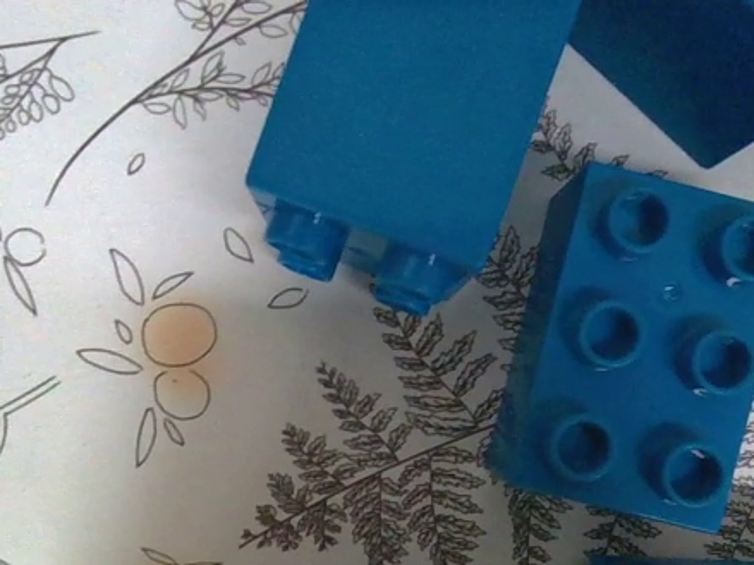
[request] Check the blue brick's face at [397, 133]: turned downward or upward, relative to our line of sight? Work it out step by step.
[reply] Normal (right, down, forward): x=0.03, y=-0.15, z=-0.99
Result: Upward
